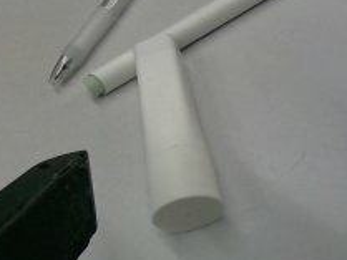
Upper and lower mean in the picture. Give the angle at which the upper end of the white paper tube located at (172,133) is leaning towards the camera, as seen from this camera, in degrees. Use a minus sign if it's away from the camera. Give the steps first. Ends: upper (154,36); lower (191,229)
Axis, lower to upper (right, down, forward): x=-0.14, y=-0.75, z=0.64
Result: -43
